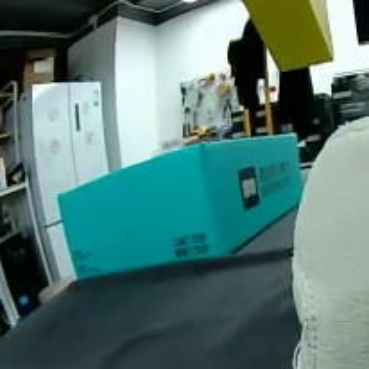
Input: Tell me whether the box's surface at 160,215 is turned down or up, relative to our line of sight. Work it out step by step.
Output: Normal (right, down, forward): (-0.55, 0.15, -0.82)
Result: Down
